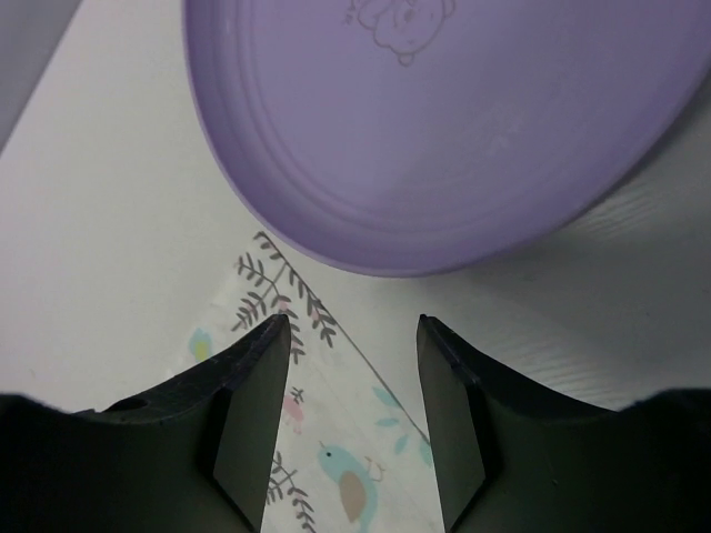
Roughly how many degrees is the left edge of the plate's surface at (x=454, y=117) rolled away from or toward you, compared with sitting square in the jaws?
33 deg away
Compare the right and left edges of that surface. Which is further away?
Left
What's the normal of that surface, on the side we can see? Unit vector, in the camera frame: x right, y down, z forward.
(-0.55, 0.16, -0.82)
